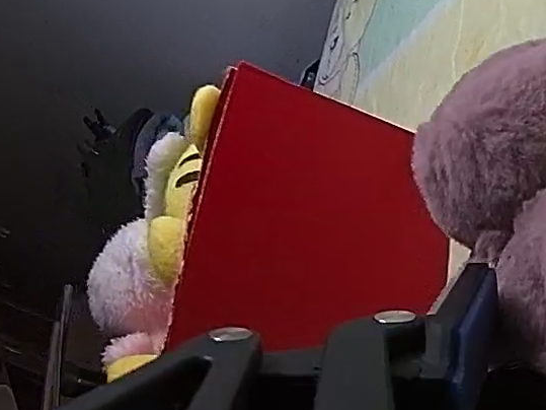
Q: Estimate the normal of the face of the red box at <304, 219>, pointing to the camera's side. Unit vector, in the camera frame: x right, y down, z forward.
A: x=0.35, y=-0.36, z=-0.86
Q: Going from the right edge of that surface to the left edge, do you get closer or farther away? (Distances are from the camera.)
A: closer
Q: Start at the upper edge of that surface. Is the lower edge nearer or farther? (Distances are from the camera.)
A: nearer
